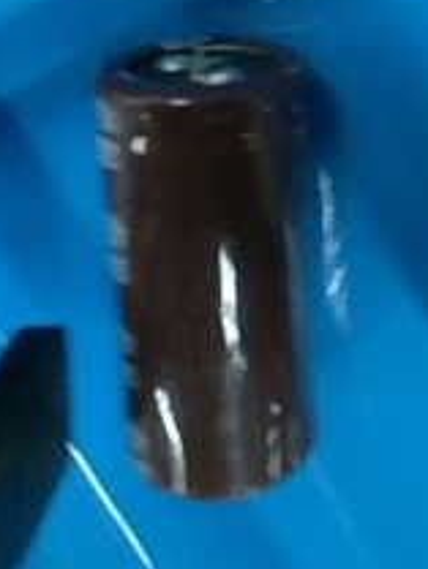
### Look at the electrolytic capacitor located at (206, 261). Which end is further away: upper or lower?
Lower

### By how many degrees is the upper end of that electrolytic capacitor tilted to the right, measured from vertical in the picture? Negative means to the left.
-2

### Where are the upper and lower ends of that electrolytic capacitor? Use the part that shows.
(197, 41) and (216, 501)

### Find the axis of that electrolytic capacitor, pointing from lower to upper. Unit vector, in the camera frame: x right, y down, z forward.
[-0.05, -0.89, -0.46]

